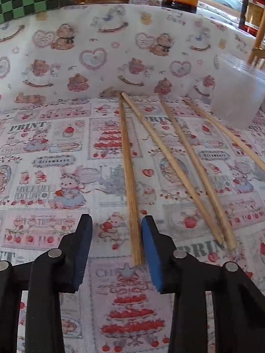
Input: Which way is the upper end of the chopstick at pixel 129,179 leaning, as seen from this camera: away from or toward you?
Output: away from me
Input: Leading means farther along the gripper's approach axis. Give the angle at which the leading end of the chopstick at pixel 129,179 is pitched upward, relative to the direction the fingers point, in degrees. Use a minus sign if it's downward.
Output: 35
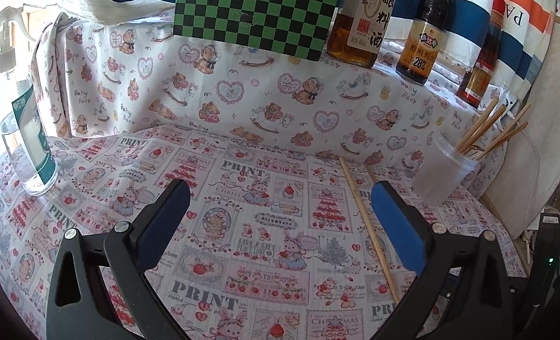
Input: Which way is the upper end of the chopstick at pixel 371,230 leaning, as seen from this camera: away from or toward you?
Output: away from me
